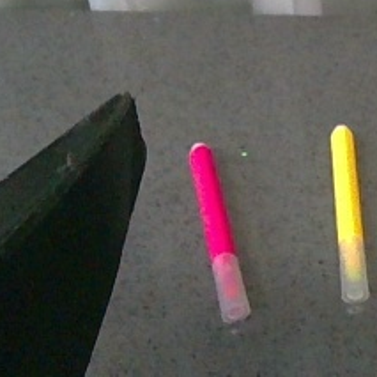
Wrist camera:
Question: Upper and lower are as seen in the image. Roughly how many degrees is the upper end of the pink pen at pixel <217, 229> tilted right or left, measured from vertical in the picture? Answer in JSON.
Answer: {"direction": "left", "degrees": 12}

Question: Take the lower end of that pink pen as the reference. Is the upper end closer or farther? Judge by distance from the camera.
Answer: farther

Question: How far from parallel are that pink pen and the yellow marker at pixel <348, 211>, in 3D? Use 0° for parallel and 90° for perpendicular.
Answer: 15 degrees

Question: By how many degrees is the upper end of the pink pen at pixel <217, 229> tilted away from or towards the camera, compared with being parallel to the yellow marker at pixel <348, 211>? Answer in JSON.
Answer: {"direction": "away", "degrees": 6}

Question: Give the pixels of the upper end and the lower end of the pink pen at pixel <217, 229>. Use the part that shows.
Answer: <198, 143> and <237, 321>

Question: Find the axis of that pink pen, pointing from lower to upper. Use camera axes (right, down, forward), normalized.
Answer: (-0.16, -0.74, 0.66)

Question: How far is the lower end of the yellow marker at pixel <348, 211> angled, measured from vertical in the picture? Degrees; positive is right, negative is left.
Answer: 5

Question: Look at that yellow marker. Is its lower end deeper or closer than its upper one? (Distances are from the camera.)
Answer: closer

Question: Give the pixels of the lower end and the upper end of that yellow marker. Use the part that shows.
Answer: <356, 302> and <340, 126>

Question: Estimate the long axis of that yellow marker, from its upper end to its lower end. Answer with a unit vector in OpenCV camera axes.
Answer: (-0.07, 0.83, -0.56)

